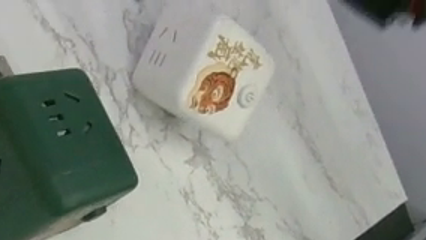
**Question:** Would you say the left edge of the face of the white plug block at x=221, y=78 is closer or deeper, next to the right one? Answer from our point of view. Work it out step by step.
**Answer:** Normal (right, down, forward): [0.56, 0.23, -0.79]
Result: closer

